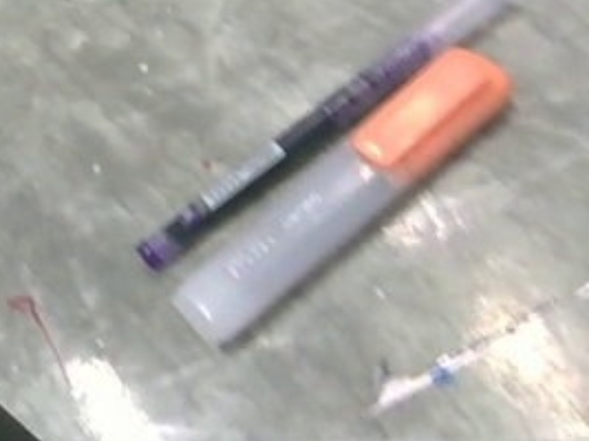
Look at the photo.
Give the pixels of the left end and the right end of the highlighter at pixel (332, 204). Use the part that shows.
(192, 326) and (494, 64)
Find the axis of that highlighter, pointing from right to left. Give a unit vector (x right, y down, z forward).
(-0.72, 0.69, -0.06)
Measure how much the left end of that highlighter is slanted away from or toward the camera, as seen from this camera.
Toward by 6 degrees.
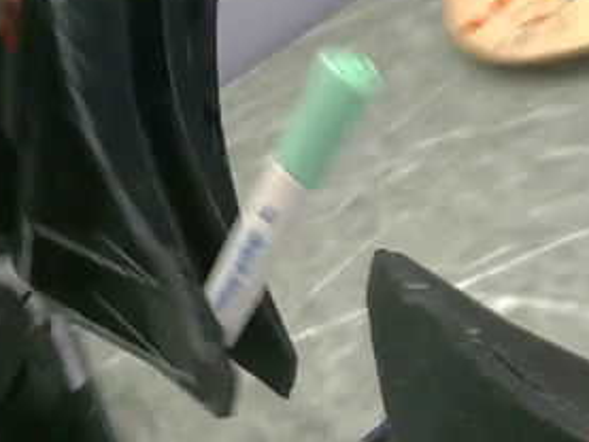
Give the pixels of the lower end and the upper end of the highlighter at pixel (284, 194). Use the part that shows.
(204, 331) and (364, 56)
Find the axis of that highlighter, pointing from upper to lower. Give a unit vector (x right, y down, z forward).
(-0.39, 0.64, 0.66)
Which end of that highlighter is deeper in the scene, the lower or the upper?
Lower.
